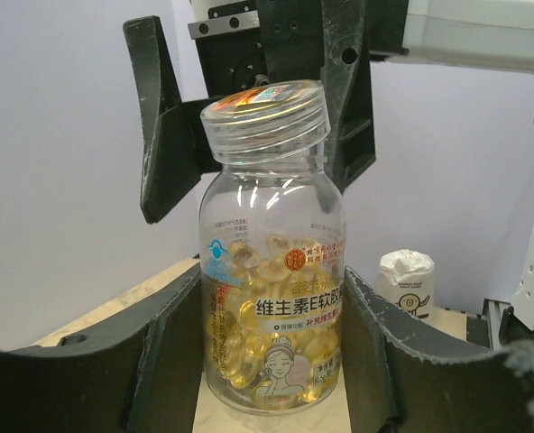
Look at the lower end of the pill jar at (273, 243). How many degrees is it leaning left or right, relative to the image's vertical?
3 degrees right.
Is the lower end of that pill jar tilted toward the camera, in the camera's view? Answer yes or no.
No.
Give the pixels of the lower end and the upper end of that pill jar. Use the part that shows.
(282, 414) and (265, 81)
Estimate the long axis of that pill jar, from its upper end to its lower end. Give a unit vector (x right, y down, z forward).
[0.05, 1.00, 0.09]
